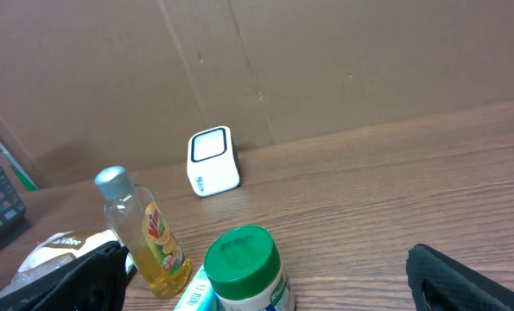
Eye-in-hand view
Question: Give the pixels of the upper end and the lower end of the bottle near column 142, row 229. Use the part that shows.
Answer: column 107, row 168 and column 178, row 291

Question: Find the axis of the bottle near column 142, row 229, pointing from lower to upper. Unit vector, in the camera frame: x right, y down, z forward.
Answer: x=-0.33, y=-0.89, z=-0.30

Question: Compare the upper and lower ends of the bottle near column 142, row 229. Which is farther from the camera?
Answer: lower

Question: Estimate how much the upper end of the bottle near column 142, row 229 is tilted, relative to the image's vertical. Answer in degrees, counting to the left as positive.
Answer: 30

